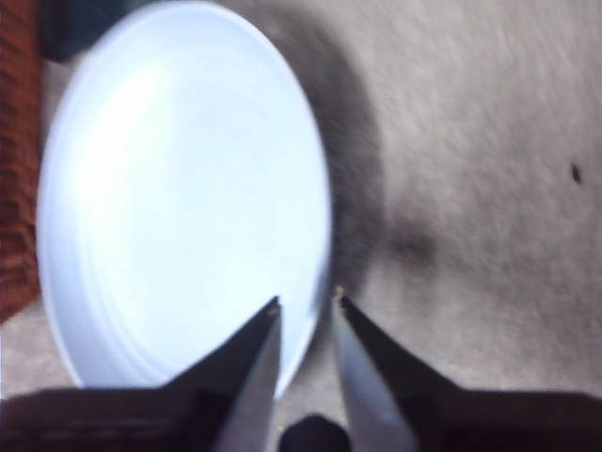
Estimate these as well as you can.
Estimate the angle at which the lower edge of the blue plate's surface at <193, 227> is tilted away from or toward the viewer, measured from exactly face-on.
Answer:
Toward by 3°
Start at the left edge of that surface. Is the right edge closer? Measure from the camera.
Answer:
Yes
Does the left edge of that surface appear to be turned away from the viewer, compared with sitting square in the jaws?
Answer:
Yes
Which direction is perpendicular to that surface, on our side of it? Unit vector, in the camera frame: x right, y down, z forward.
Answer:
(-0.56, -0.03, -0.82)
